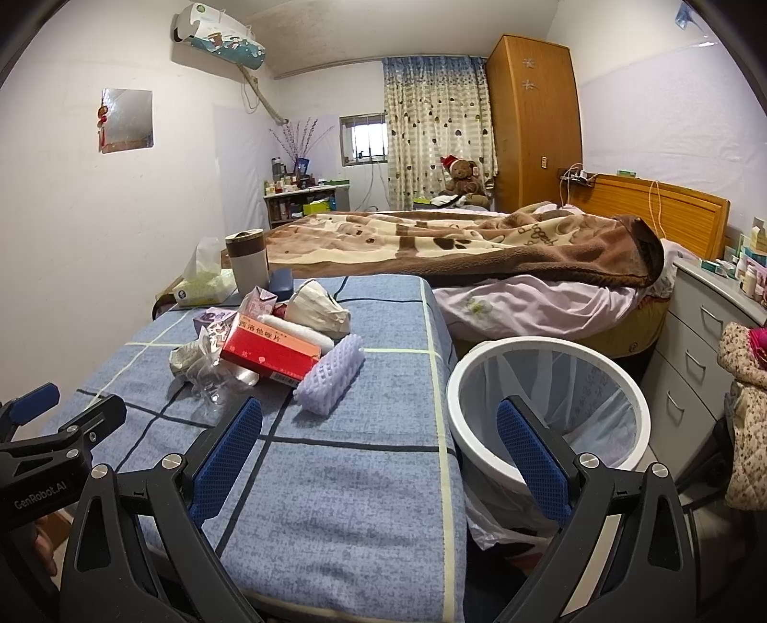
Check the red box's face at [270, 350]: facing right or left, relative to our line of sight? right
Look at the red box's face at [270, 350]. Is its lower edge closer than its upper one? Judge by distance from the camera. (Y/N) Y
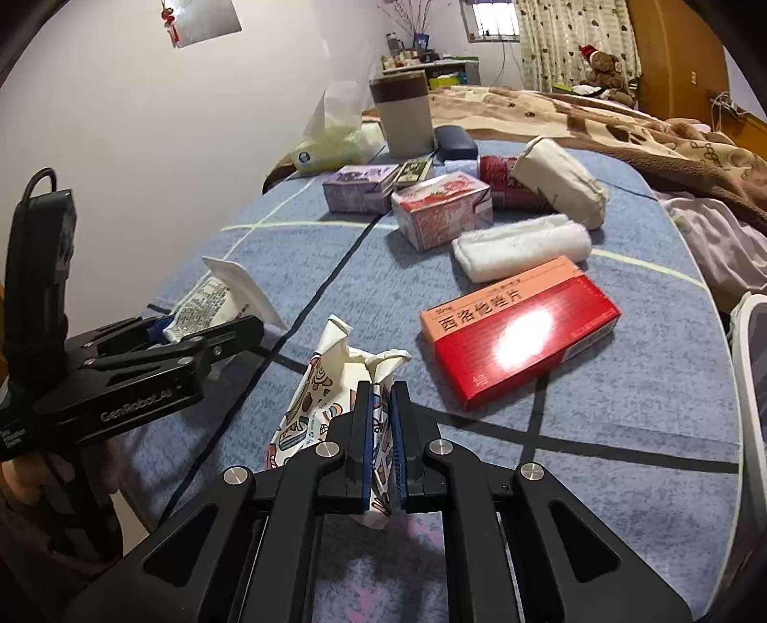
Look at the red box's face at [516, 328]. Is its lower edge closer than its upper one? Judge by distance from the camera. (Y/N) Y
